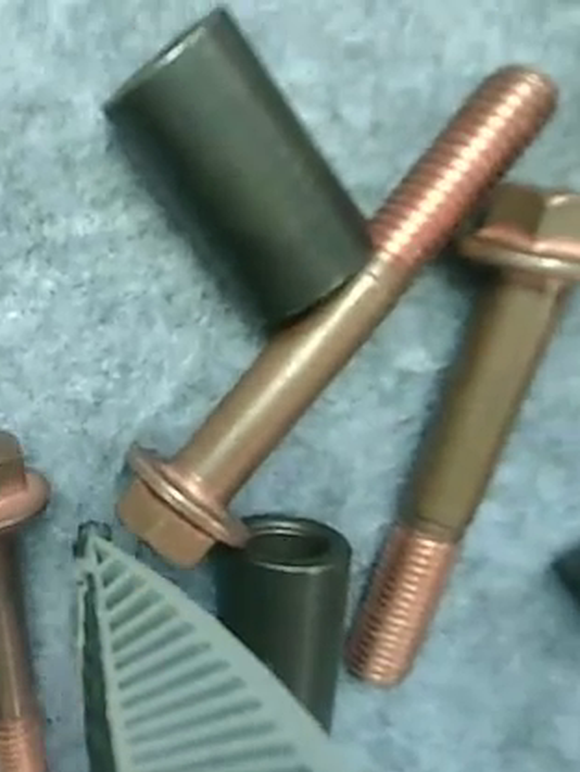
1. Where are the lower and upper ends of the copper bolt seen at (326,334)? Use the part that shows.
(148,544) and (543,74)
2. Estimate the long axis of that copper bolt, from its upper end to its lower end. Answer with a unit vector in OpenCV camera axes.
[-0.62, 0.78, -0.07]
